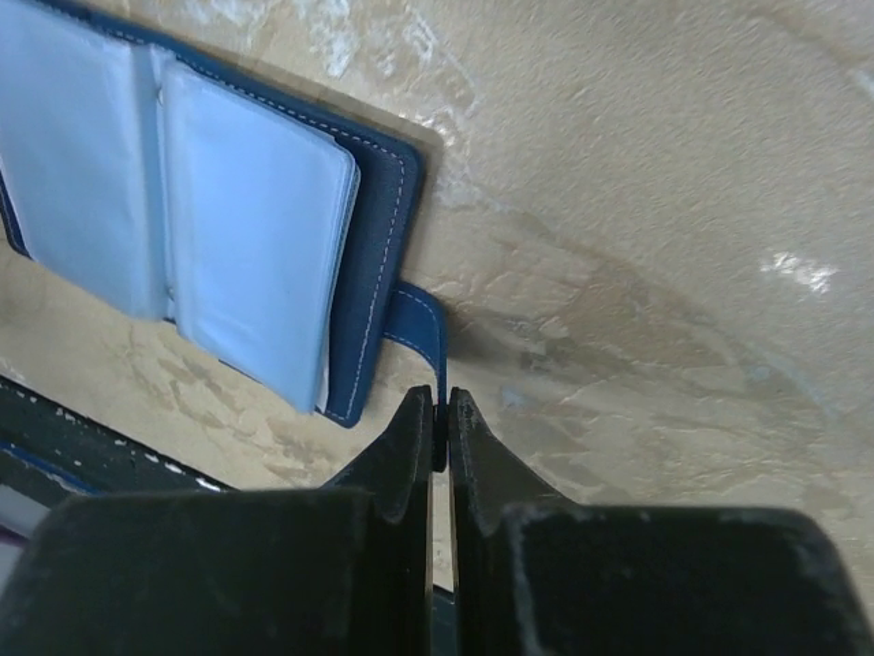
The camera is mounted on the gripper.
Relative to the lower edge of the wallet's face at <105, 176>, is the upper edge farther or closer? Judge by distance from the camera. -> closer
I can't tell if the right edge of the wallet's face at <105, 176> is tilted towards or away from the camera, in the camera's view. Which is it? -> towards
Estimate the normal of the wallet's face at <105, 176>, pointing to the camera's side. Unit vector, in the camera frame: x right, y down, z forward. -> [-0.37, 0.49, -0.79]
